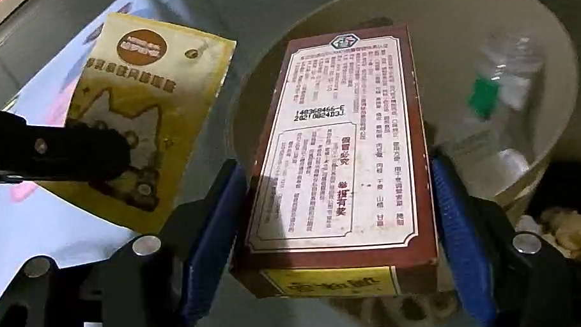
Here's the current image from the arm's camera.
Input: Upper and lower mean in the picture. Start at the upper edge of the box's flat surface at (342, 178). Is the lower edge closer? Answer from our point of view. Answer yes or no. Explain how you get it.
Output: Normal (right, down, forward): (-0.28, -0.63, -0.73)
Result: yes
